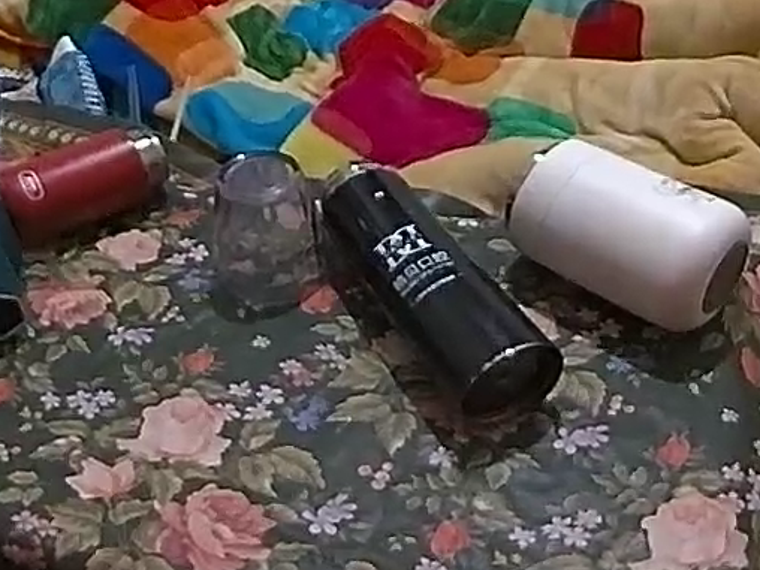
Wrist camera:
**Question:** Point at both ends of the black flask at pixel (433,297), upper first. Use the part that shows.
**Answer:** (330,184) and (539,404)

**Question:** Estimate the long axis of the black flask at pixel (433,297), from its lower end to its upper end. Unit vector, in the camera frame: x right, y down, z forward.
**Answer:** x=-0.46, y=-0.56, z=0.69

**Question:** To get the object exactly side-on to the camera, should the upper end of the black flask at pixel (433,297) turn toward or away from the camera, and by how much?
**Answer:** Turn it 42° toward the camera.

